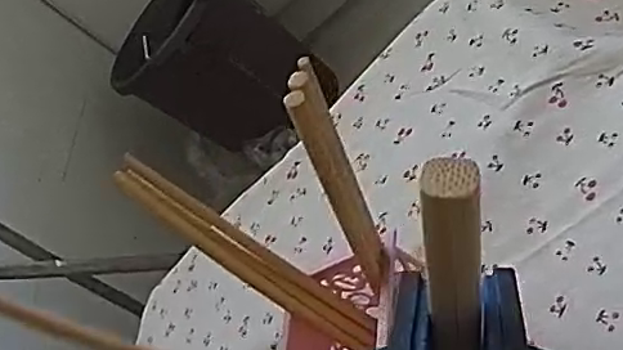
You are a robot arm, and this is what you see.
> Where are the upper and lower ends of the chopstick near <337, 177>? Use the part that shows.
<290, 62> and <386, 290>
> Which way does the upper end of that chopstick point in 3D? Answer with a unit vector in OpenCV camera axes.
[-0.28, -0.61, -0.74]
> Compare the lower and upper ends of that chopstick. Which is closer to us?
upper
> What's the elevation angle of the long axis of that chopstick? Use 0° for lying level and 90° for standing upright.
59°
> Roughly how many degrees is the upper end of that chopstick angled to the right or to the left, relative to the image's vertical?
left by 23°
